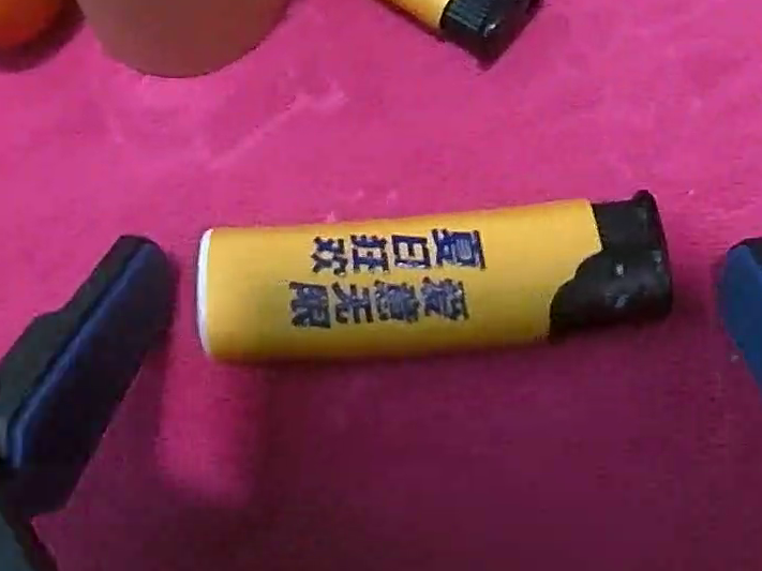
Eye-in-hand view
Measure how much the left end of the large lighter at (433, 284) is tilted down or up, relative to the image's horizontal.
5 degrees down
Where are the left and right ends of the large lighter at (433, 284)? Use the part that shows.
(196, 297) and (667, 252)
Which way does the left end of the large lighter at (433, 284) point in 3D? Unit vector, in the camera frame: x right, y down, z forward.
(-0.99, 0.09, 0.05)
